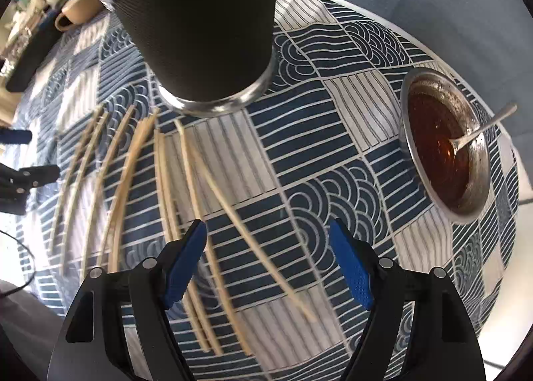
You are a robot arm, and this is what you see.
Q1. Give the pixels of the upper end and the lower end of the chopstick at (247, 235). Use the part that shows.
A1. (187, 142) and (314, 321)

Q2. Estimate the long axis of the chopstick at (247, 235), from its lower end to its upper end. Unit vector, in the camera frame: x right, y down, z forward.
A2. (-0.57, -0.82, 0.06)

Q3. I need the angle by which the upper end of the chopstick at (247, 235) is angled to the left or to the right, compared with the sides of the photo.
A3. 35 deg left

